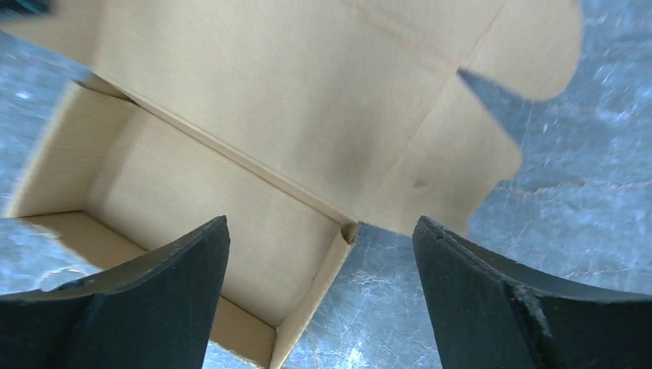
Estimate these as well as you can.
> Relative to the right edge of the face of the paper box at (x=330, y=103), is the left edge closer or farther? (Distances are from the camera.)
Farther.
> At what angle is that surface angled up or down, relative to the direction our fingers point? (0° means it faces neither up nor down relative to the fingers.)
30° up.
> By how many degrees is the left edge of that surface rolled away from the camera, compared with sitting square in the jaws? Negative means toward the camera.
13
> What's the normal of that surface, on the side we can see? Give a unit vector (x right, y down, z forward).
(-0.22, 0.34, -0.91)
